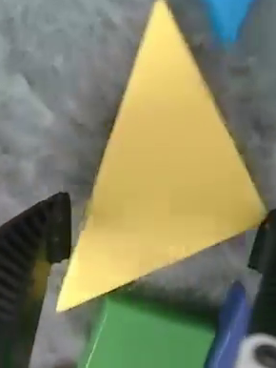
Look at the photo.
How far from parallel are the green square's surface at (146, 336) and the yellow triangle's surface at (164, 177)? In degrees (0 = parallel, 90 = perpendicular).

1°

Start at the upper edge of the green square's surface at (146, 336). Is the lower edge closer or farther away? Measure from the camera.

Farther away

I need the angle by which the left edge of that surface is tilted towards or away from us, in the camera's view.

4° towards

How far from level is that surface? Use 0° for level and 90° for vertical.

1°

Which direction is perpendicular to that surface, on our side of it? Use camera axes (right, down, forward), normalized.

[0.05, 0.28, -0.96]

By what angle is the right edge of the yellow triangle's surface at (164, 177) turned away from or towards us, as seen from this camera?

6° away

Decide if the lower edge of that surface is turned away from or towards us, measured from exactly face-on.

Away

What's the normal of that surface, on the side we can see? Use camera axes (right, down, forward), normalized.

[0.04, 0.27, -0.96]

